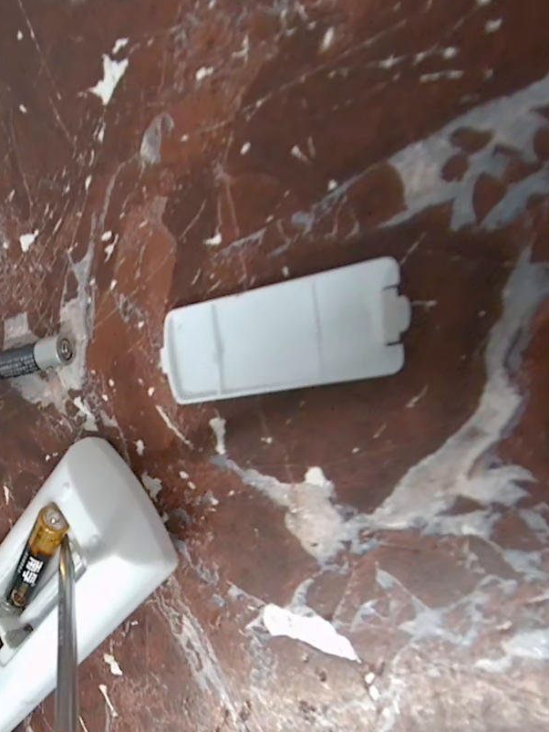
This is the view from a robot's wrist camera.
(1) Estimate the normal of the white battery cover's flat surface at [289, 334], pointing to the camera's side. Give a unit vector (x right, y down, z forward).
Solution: [-0.35, 0.08, -0.93]
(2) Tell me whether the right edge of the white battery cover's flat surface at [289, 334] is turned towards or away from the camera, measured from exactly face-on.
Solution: Towards the camera
